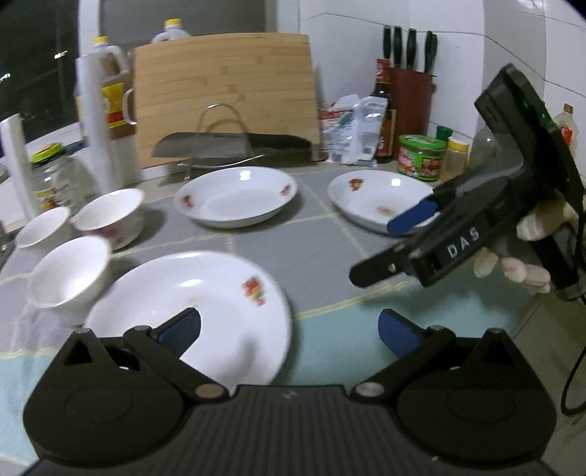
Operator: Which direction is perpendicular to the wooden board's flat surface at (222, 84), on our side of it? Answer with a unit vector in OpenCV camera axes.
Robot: (0.31, 0.25, -0.92)
